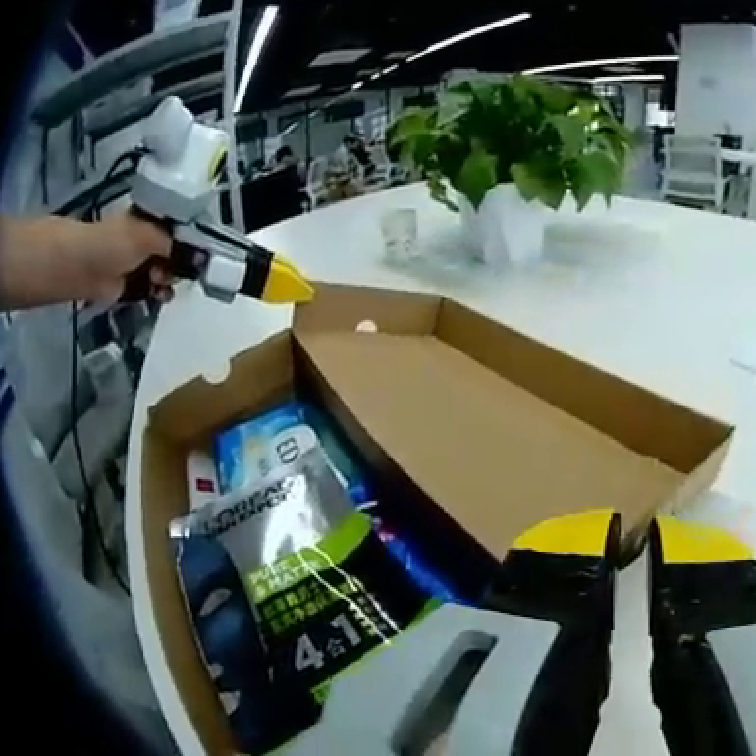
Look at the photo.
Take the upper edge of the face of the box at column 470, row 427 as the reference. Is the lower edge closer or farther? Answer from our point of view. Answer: closer
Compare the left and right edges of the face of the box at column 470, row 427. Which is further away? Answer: the right edge
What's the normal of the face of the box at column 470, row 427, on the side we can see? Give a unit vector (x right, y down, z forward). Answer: x=0.14, y=-0.91, z=-0.38
